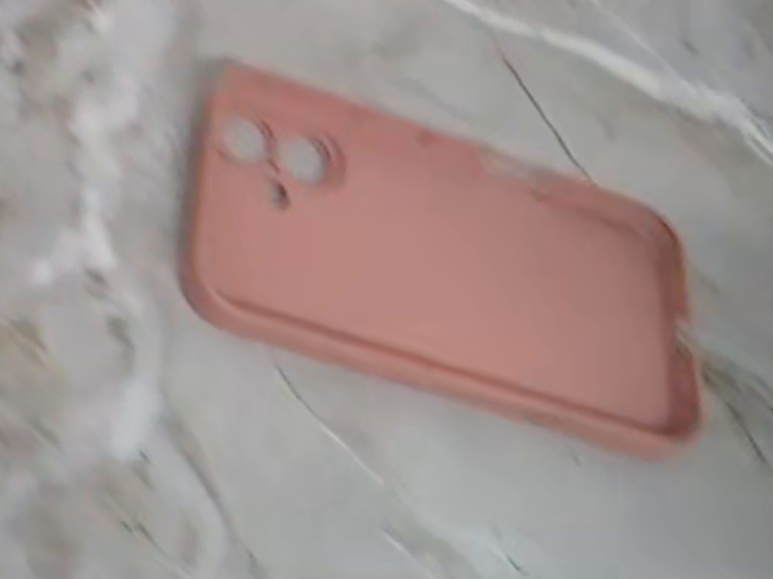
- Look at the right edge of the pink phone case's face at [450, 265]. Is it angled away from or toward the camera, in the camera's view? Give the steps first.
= Normal (right, down, forward): (0.53, -0.43, -0.73)
Result: Away.
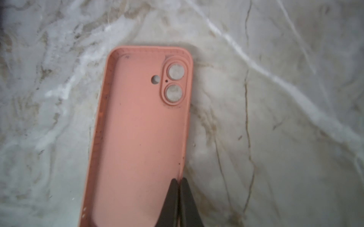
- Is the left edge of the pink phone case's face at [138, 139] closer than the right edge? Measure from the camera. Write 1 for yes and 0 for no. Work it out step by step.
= Normal (right, down, forward): (-0.11, -0.12, -0.99)
Result: 0
